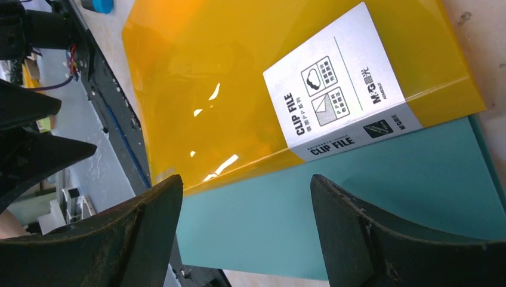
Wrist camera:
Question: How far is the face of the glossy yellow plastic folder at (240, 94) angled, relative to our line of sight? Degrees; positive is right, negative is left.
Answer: -47

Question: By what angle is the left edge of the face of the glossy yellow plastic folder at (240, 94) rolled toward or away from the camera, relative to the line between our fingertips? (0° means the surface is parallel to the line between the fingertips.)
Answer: Away by 45°

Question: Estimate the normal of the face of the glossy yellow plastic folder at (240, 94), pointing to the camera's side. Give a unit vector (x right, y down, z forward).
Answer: (-0.70, 0.13, -0.70)

